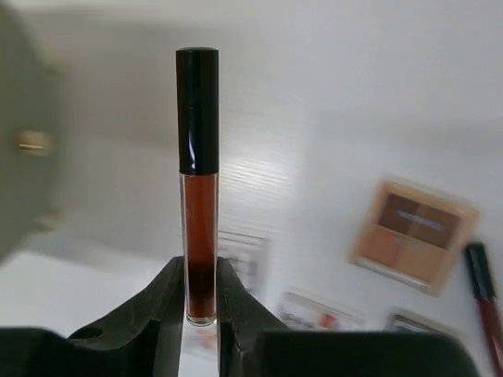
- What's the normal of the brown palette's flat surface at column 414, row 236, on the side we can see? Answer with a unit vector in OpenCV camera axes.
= [-0.22, 0.05, -0.97]
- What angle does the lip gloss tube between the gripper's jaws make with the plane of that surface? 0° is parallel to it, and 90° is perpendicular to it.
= 15 degrees
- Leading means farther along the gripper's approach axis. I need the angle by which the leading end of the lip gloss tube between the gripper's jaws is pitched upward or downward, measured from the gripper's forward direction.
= up by 64 degrees
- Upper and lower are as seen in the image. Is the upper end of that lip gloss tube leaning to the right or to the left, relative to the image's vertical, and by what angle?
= left by 1 degree
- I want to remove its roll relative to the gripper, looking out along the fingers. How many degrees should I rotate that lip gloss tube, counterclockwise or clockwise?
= turn it CW by 1 degree
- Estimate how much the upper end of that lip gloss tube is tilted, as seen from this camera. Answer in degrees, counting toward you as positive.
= 22
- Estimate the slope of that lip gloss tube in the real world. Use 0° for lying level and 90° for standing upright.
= 15 degrees
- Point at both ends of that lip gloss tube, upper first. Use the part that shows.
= column 196, row 47 and column 203, row 325
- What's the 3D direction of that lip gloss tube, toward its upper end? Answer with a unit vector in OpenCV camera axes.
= [0.03, -0.95, -0.32]
